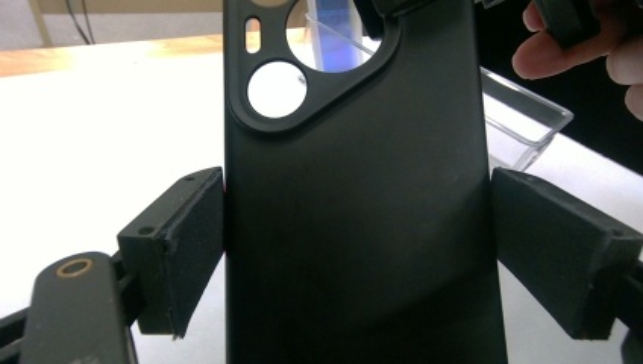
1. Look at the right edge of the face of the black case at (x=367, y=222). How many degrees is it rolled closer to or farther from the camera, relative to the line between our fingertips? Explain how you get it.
Normal (right, down, forward): [-0.06, -0.08, -1.00]
Line between the fingertips: [1.00, 0.00, 0.00]
Result: closer by 3 degrees
